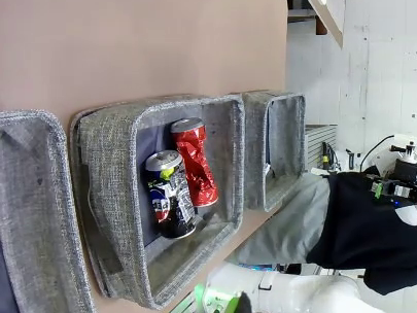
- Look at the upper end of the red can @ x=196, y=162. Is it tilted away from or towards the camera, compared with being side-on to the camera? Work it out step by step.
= Ends: upper x=184, y=119; lower x=208, y=205
Axis, lower to upper (right, down, forward): (-0.24, -0.89, -0.38)
Result: towards the camera
